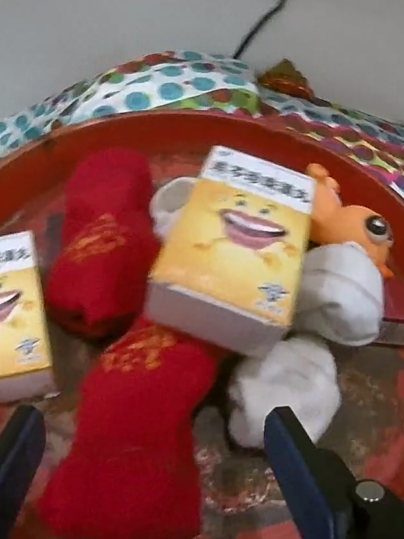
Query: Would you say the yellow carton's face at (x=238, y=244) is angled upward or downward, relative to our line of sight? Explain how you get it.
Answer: Normal (right, down, forward): [0.15, -0.58, -0.80]
Result: up
